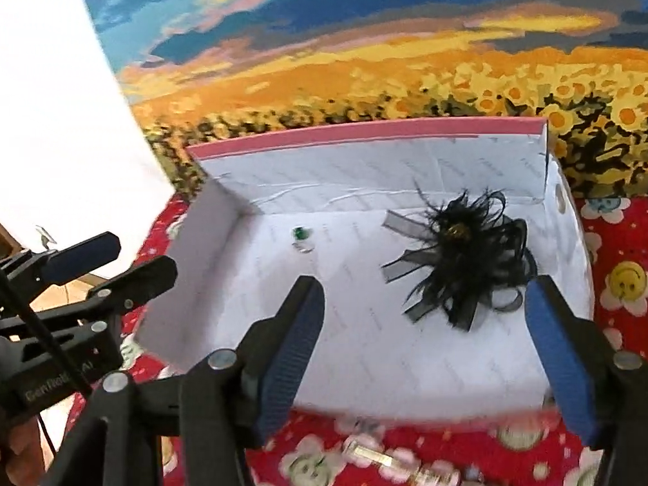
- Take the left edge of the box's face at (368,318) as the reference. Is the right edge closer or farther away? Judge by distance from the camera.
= Closer.
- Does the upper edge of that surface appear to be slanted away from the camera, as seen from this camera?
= Yes.
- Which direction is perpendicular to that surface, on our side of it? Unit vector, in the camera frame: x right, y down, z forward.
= x=-0.39, y=-0.57, z=-0.72
